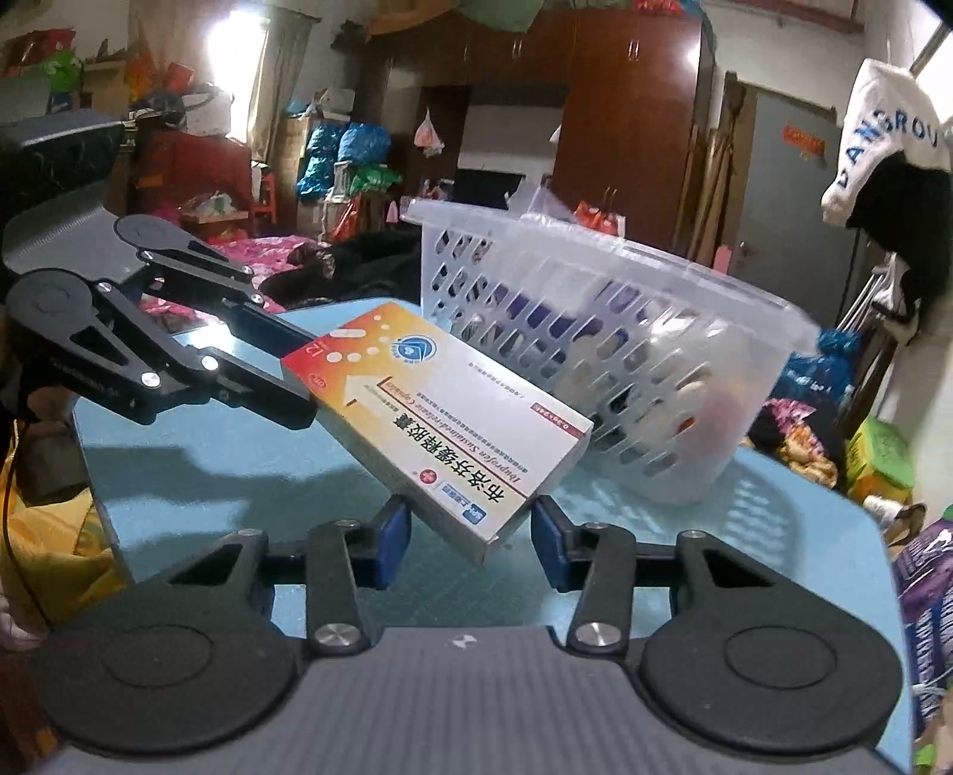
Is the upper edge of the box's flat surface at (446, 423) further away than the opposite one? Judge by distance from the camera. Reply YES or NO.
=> YES
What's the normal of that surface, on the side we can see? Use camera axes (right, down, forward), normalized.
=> (0.05, -0.68, -0.73)
